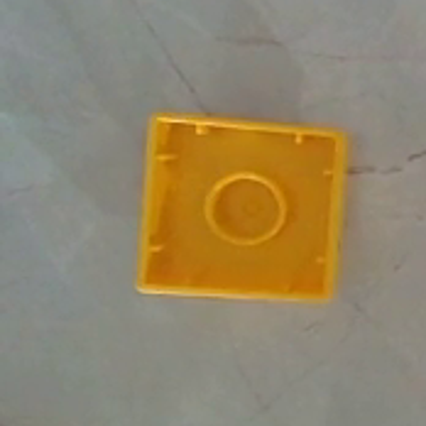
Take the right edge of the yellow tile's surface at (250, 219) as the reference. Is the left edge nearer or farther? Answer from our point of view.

Farther

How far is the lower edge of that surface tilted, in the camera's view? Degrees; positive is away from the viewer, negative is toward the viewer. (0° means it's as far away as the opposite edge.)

5

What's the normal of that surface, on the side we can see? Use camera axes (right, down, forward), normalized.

[-0.25, 0.08, -0.97]

